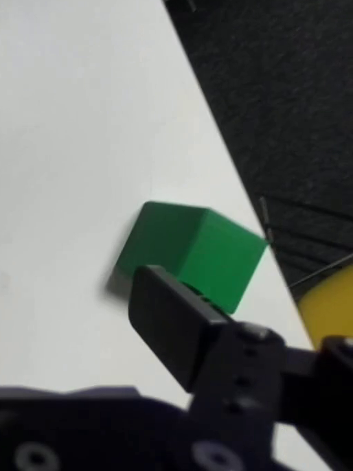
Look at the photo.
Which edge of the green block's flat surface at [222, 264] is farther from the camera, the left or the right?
the right edge

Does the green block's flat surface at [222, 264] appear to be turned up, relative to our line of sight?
no

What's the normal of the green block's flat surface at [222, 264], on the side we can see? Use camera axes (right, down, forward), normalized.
x=0.66, y=0.11, z=-0.75

